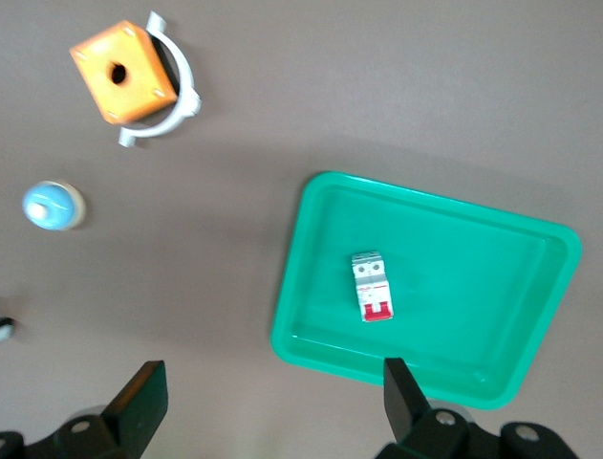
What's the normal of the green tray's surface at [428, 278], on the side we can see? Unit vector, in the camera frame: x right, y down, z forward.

[-0.09, 0.27, -0.96]

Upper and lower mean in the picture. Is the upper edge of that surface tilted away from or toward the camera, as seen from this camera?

toward

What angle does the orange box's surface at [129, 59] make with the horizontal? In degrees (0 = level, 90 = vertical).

1°

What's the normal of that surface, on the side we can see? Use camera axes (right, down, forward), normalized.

[-0.06, 0.28, -0.96]

